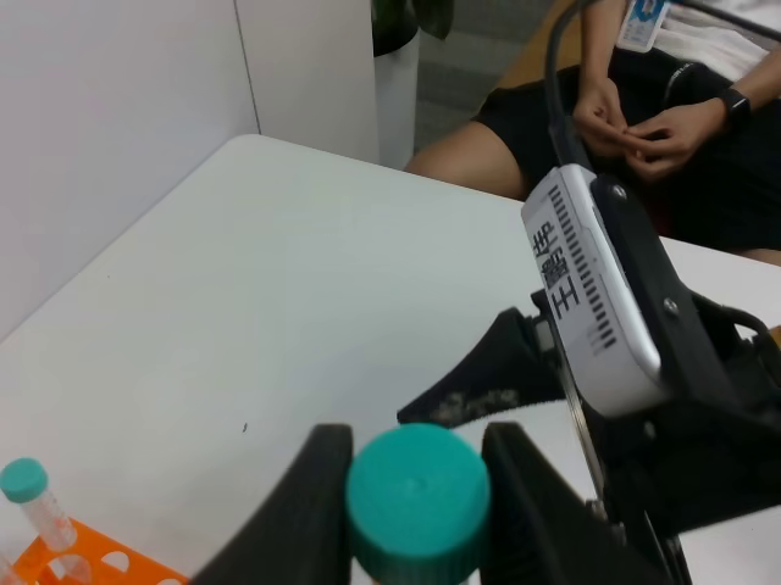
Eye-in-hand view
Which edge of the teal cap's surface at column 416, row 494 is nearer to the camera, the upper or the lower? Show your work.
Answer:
Normal (right, down, forward): (0.01, -0.75, -0.67)
Result: Lower.
